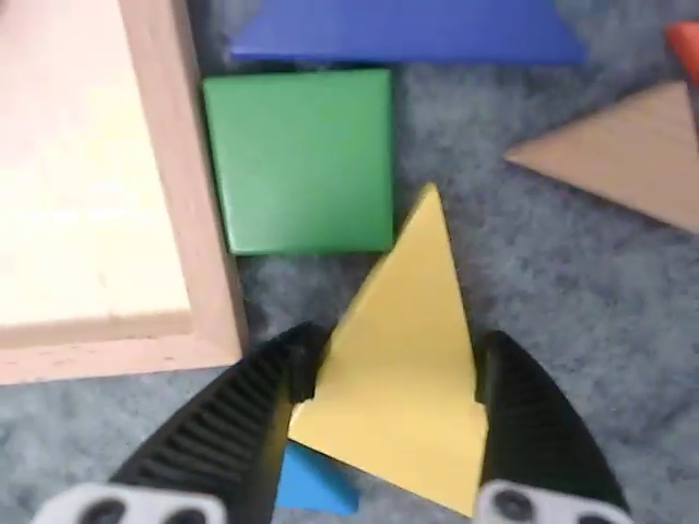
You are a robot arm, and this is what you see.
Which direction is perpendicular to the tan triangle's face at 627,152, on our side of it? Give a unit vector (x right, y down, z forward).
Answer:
x=-0.06, y=0.29, z=-0.96
